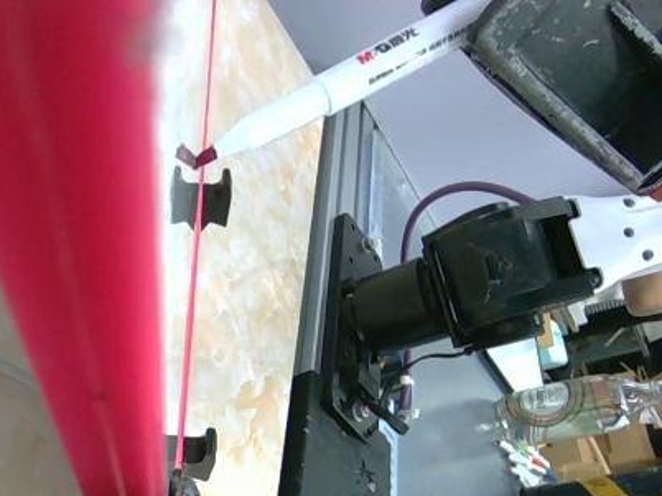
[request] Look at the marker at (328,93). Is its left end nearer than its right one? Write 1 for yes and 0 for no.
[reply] 1
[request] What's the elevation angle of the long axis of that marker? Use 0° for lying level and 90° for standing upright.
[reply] 53°
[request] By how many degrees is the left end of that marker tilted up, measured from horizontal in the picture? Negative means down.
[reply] -28
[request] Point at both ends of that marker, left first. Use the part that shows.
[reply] (194,163) and (490,8)
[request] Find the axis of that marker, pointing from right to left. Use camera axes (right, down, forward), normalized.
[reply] x=-0.87, y=0.42, z=-0.26
